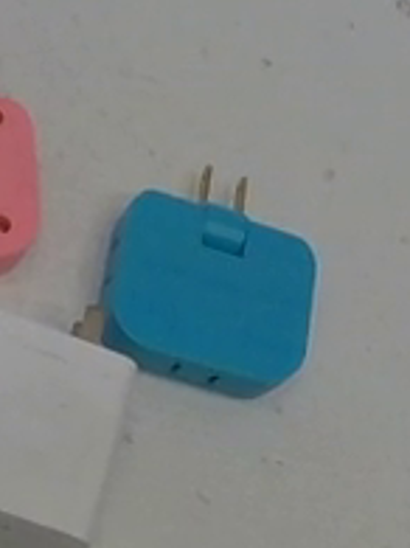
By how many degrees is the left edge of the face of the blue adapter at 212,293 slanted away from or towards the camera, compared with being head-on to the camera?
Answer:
towards the camera by 25°
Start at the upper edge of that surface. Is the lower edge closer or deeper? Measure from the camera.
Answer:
closer
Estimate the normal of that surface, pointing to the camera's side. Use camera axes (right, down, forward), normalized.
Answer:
(0.38, -0.39, -0.84)
